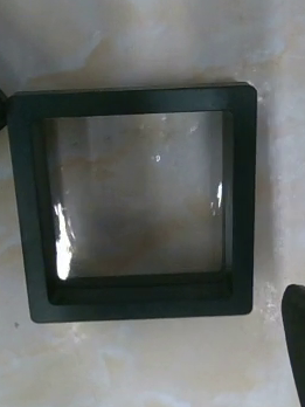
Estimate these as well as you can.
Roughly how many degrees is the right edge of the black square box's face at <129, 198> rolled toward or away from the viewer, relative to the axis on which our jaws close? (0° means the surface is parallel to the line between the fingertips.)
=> 0°.
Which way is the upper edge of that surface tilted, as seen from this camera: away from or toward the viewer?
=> Toward.
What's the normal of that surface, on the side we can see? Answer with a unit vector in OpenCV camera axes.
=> (0.02, 0.26, -0.97)
